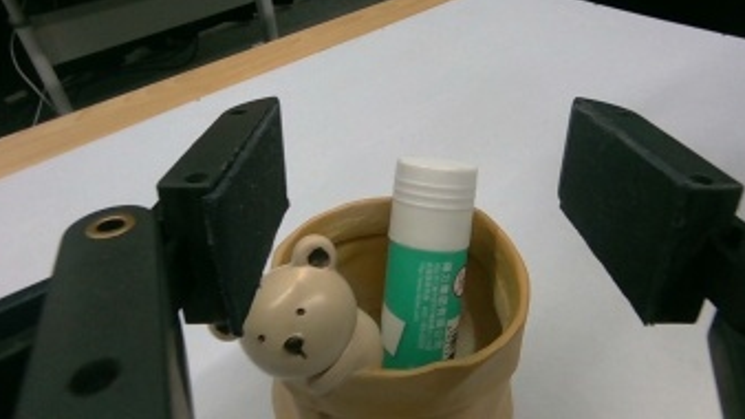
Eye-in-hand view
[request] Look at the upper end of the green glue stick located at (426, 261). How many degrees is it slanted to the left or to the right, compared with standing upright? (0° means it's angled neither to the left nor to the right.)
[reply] 5 degrees to the right.
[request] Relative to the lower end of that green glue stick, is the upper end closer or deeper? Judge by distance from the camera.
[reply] Closer.
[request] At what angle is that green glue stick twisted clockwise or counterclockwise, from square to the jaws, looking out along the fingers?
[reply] 4 degrees clockwise.
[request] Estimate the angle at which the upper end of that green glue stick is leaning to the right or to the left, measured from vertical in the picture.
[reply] 4 degrees to the right.
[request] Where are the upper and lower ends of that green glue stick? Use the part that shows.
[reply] (434, 158) and (418, 372)
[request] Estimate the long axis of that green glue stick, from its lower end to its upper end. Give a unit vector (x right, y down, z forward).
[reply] (0.06, -0.98, -0.19)
